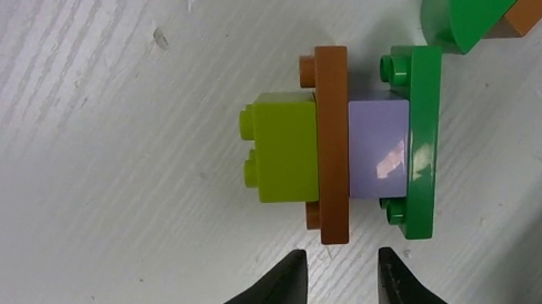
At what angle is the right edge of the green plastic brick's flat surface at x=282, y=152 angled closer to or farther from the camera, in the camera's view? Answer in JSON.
{"direction": "closer", "degrees": 5}
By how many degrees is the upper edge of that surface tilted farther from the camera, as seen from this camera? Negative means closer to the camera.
-12
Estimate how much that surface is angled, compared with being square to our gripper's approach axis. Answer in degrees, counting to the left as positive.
-5
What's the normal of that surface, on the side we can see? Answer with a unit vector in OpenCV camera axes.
x=-0.11, y=0.21, z=-0.97
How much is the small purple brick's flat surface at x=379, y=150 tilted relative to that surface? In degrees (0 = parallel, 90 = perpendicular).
2 degrees
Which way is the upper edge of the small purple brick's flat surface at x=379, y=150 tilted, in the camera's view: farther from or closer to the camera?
closer
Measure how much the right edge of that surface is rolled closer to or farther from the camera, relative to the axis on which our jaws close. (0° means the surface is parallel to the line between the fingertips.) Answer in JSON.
{"direction": "farther", "degrees": 6}
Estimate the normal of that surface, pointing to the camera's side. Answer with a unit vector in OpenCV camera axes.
x=-0.08, y=0.23, z=-0.97
